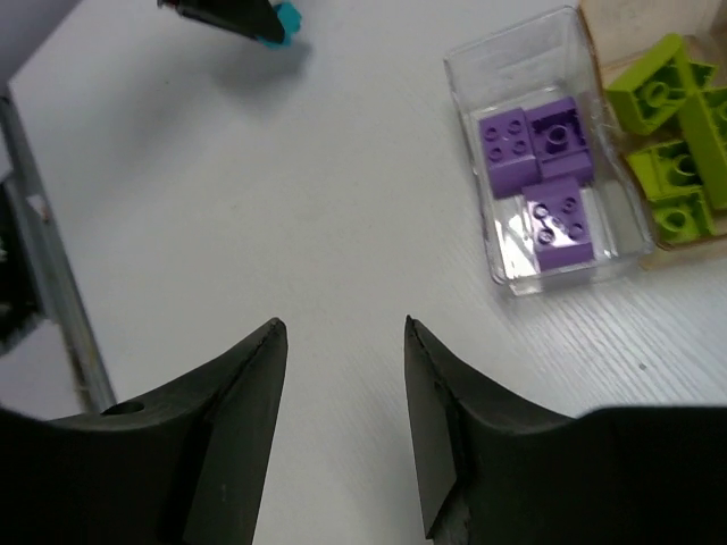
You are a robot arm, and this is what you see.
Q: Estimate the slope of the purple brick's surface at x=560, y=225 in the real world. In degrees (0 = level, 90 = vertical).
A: 4 degrees
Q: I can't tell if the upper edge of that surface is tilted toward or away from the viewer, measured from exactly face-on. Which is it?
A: away from the viewer
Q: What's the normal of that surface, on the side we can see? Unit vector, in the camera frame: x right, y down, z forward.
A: [-0.45, -0.20, -0.87]
